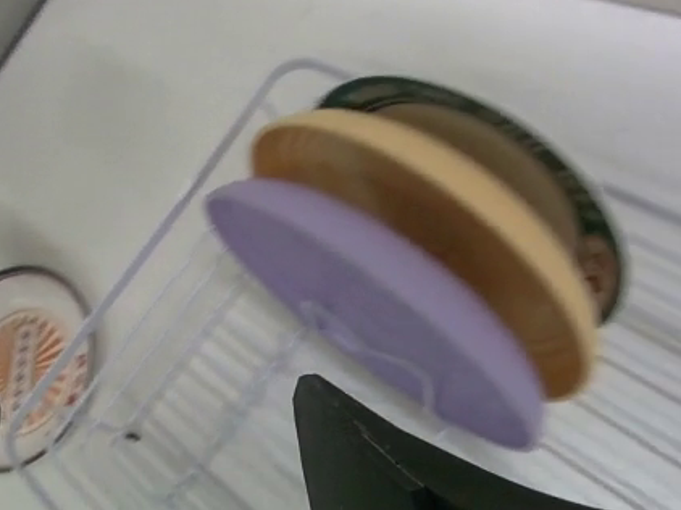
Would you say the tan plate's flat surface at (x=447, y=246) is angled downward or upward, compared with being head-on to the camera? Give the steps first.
Normal (right, down, forward): x=-0.63, y=0.68, z=-0.38
Result: Downward.
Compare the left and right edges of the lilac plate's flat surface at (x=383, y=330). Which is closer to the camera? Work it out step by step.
Normal (right, down, forward): x=-0.60, y=0.76, z=-0.26
Result: The right edge.
